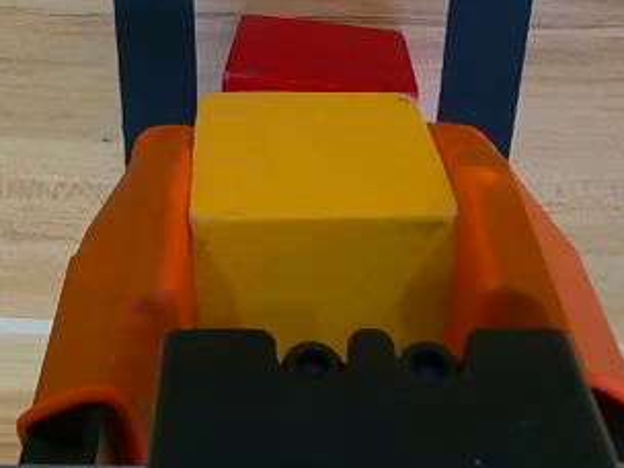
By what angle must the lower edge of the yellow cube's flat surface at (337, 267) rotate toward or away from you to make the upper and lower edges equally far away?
Turn it 36 degrees toward me.
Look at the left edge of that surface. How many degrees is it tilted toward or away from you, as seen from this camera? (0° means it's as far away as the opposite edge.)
5 degrees toward.
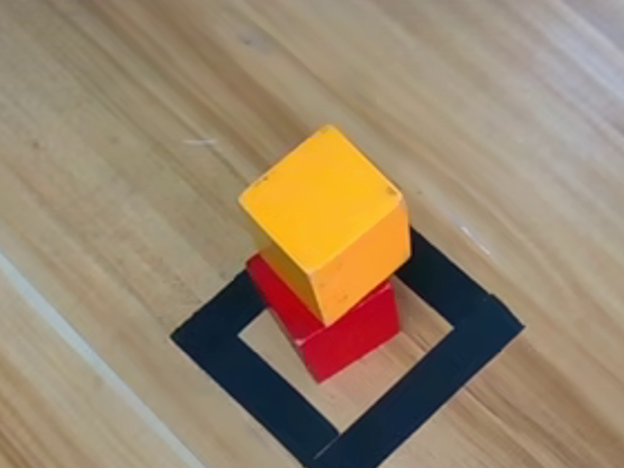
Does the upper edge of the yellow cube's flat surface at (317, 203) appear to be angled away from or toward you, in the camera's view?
Away.
